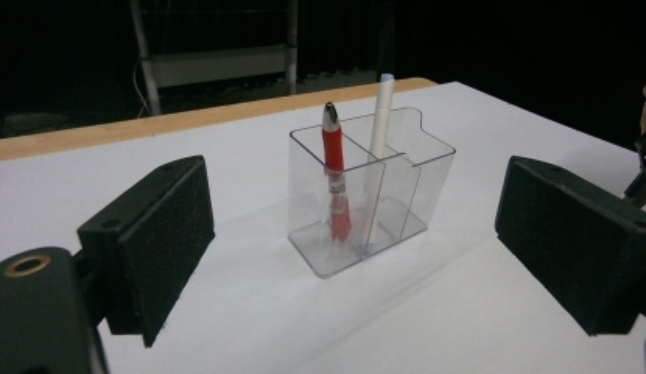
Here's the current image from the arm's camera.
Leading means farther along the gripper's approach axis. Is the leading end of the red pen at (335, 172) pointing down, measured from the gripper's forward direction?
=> Yes.
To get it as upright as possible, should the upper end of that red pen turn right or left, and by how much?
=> Turn it 10° right.
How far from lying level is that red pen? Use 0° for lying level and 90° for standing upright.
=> 80°.
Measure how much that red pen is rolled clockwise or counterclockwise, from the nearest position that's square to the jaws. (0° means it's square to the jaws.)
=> 6° counterclockwise.
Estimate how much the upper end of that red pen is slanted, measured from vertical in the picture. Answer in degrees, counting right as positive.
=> -6
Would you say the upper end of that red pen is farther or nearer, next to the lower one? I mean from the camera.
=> Nearer.
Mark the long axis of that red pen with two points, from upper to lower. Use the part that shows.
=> (328, 103) and (342, 240)
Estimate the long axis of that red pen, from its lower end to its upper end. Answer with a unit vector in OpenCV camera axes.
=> (-0.10, -0.78, -0.61)
